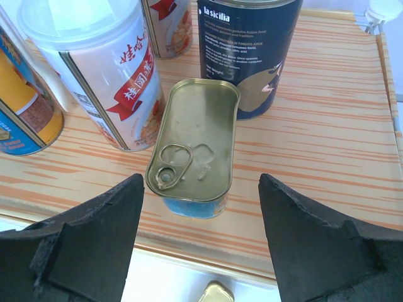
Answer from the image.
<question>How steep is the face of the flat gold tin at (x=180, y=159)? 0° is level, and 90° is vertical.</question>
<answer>6 degrees</answer>
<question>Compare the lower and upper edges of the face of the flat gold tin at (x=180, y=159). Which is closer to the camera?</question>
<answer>the lower edge</answer>
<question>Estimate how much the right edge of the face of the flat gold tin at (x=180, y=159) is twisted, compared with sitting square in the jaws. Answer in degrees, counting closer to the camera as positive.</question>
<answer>-2</answer>
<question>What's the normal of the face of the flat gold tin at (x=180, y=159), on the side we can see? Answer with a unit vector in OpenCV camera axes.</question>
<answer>[0.04, -0.51, -0.86]</answer>
